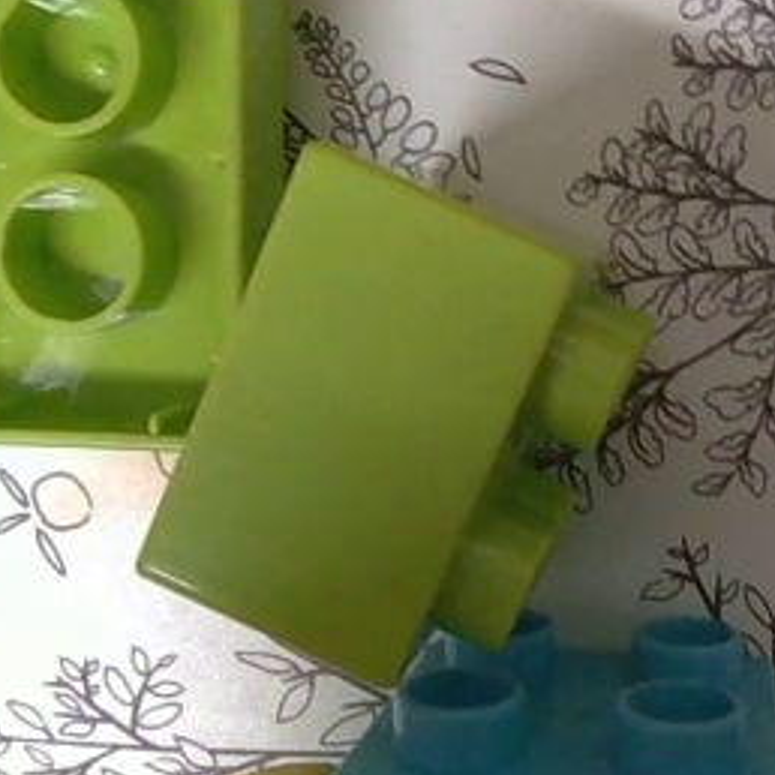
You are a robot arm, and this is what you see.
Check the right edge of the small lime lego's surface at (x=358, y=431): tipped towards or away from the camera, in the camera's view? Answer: towards
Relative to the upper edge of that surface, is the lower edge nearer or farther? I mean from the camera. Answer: farther
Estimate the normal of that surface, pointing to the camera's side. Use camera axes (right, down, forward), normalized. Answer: [-0.27, 0.13, -0.95]
